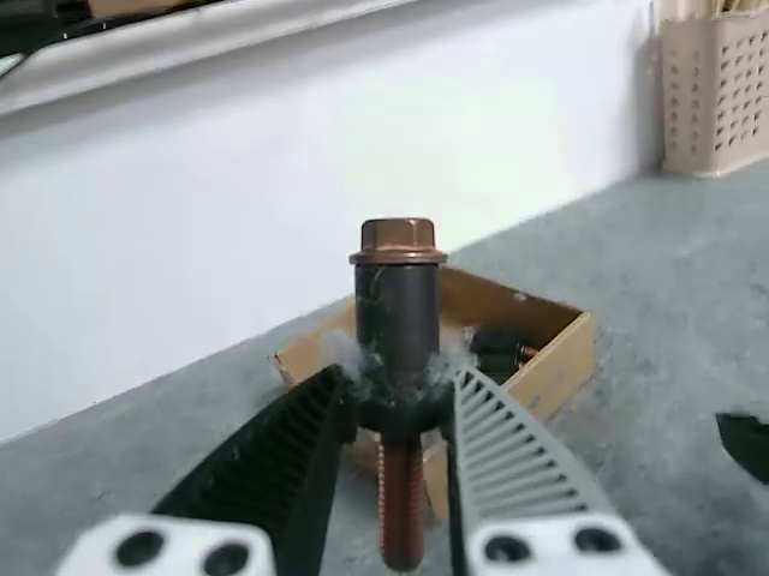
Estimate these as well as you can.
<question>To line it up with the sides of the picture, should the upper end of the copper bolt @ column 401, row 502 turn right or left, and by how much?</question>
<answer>Turn it right by 2°.</answer>
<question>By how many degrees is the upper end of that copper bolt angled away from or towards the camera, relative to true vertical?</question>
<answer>Away from the camera by 17°.</answer>
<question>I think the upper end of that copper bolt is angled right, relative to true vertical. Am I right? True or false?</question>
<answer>True.</answer>
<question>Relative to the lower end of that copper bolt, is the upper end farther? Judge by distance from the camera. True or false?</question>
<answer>False.</answer>
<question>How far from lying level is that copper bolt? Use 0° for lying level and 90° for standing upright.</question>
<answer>68°.</answer>
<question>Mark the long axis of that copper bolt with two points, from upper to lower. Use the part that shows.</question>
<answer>column 399, row 439 and column 404, row 571</answer>
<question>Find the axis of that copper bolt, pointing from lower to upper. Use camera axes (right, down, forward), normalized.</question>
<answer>[-0.04, -0.99, -0.17]</answer>
